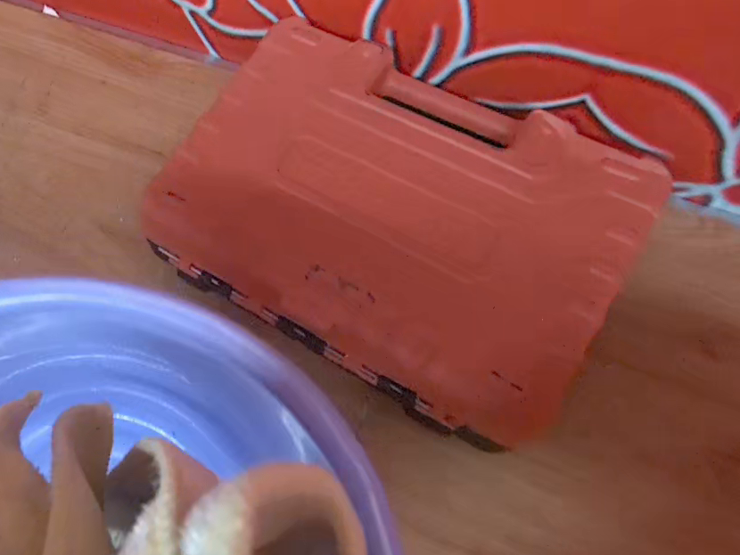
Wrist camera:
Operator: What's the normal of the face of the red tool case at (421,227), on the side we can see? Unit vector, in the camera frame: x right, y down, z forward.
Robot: (0.18, -0.51, -0.84)
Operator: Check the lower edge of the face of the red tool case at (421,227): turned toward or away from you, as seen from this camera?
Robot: toward
